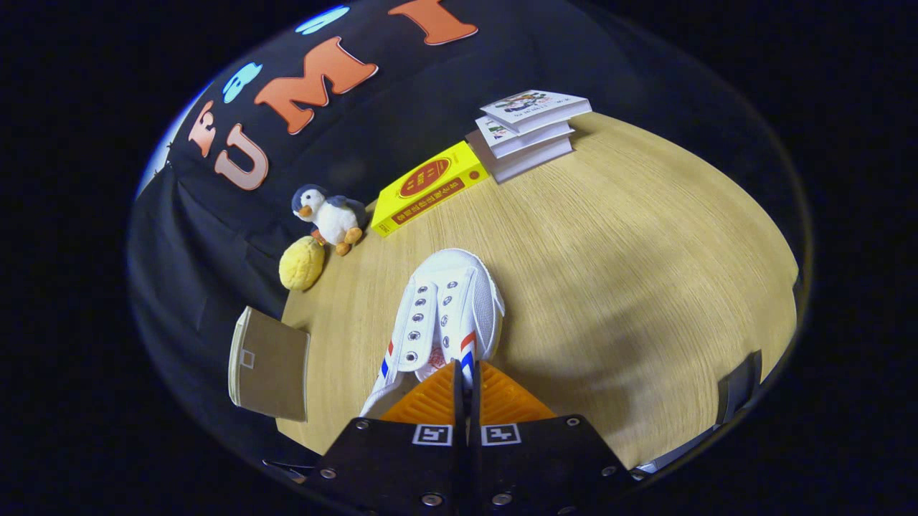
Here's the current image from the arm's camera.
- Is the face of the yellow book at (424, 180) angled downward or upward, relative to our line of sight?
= Up
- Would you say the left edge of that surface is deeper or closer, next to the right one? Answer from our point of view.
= Deeper
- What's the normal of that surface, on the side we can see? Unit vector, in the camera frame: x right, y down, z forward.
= [-0.51, -0.51, -0.69]
